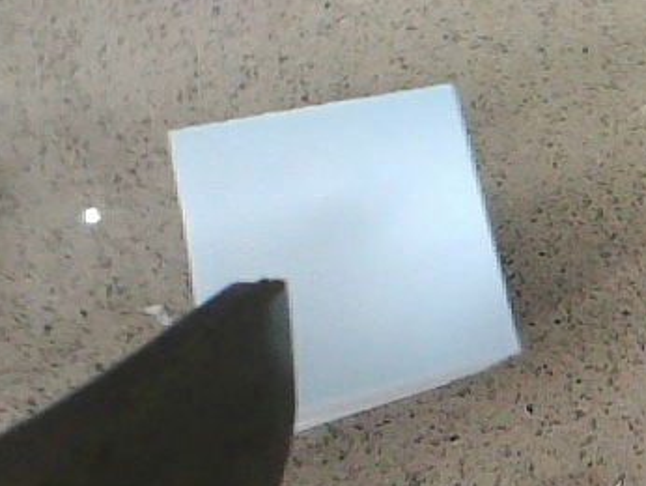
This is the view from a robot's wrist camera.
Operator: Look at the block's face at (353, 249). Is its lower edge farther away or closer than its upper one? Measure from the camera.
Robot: closer
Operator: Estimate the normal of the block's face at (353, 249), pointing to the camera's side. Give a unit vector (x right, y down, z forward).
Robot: (-0.02, -0.20, -0.98)
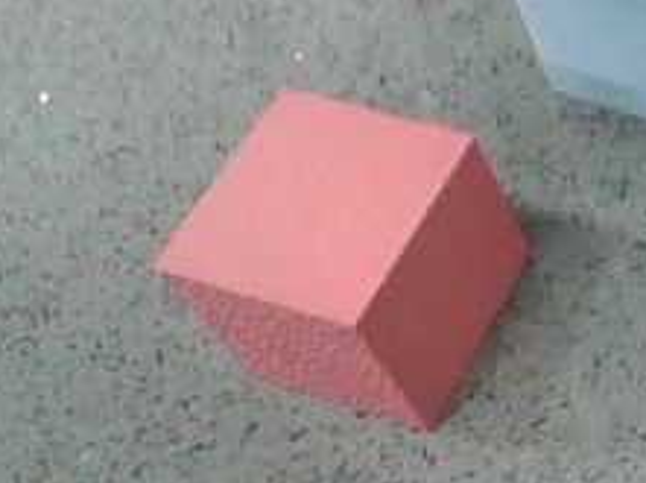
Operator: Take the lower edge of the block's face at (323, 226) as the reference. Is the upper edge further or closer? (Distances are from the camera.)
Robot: further
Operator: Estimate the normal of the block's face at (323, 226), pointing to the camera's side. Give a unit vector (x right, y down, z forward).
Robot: (-0.35, -0.53, -0.77)
